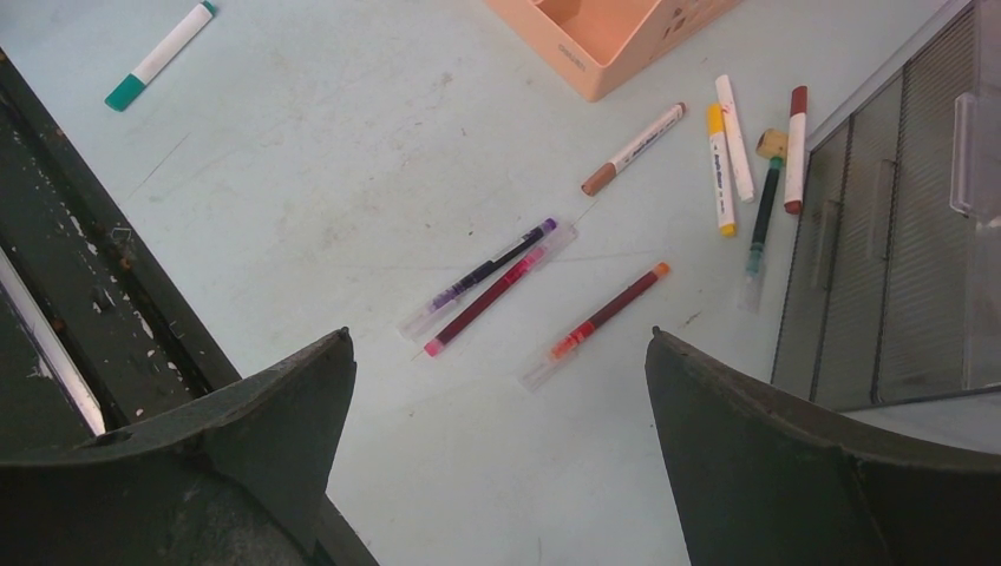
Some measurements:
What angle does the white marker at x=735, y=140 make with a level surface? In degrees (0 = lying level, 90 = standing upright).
1°

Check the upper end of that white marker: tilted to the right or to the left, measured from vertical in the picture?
to the left

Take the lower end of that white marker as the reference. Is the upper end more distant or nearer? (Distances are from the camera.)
more distant

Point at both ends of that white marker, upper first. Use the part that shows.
x=721, y=75 and x=748, y=202

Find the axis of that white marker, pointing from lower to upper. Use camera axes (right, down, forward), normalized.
x=0.00, y=-0.93, z=0.36

